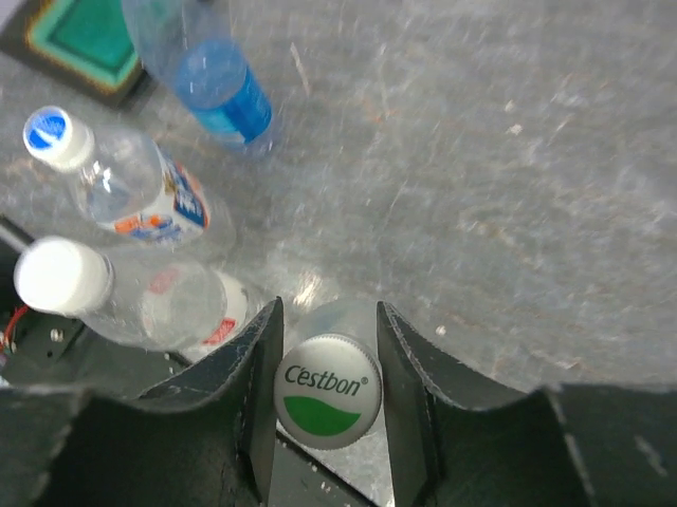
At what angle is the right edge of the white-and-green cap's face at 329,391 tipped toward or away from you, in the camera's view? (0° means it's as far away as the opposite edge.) toward me by 4 degrees
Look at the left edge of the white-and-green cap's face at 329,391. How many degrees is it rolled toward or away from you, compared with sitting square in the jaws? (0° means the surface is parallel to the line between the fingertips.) away from me by 3 degrees
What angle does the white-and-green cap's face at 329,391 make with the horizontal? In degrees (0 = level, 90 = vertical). 9 degrees
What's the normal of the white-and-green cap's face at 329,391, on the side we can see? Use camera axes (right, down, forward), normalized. [-0.05, -0.12, -0.99]
